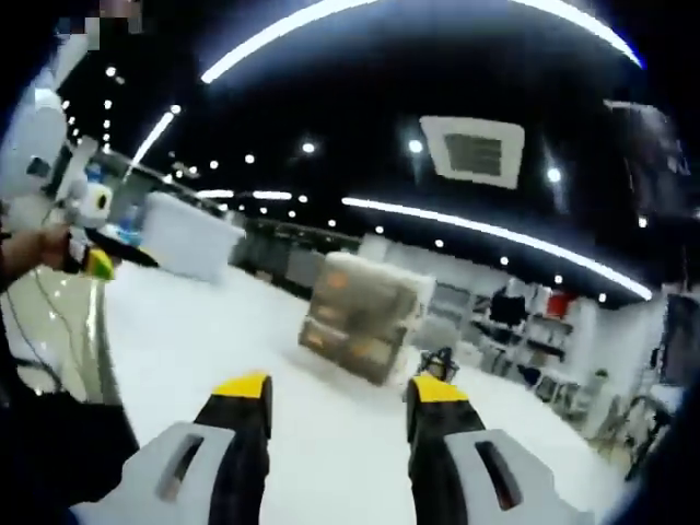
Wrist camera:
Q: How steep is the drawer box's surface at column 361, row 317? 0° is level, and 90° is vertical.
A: 88°
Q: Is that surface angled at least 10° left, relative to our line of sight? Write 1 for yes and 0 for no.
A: 1
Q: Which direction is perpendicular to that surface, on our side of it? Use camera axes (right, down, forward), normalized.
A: x=-0.41, y=-0.22, z=-0.88
